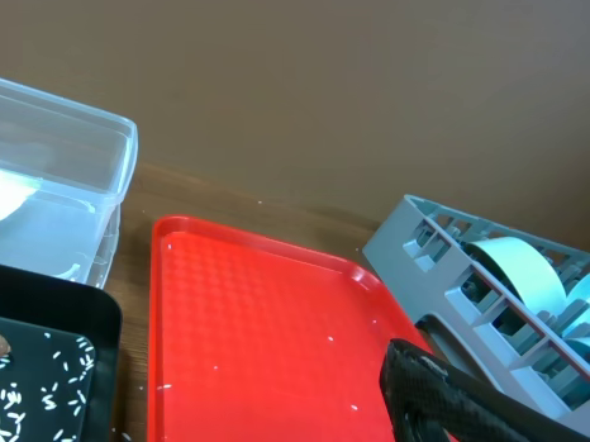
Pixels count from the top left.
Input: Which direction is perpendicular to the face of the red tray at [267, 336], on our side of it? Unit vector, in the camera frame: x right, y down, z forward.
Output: x=0.44, y=-0.81, z=-0.39
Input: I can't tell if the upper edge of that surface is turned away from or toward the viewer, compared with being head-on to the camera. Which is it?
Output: away
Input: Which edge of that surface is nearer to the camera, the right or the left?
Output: left
